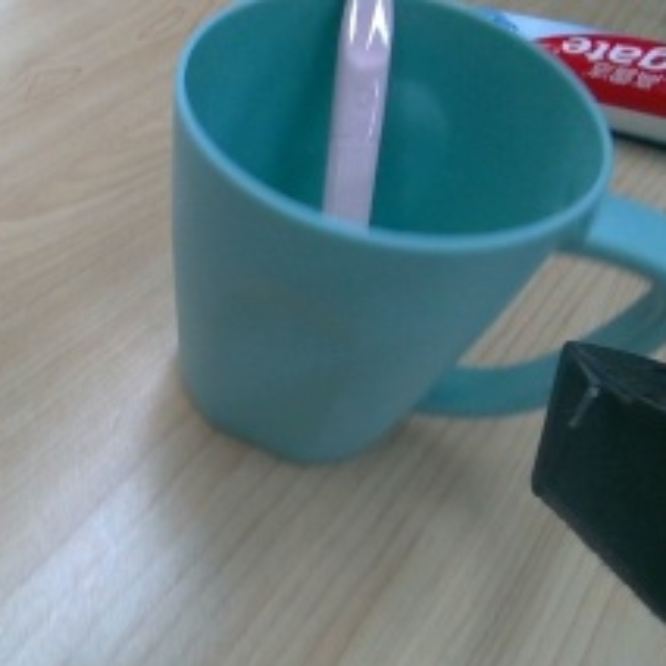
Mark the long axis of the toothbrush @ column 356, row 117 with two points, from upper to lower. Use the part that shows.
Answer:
column 369, row 1 and column 344, row 222
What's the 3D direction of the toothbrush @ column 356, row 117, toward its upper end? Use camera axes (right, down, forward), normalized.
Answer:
(0.11, -0.99, -0.12)
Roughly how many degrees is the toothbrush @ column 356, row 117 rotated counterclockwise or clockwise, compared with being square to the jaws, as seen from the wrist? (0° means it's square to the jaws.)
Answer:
4 degrees CW
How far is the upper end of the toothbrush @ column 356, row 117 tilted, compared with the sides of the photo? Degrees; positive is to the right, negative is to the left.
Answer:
6
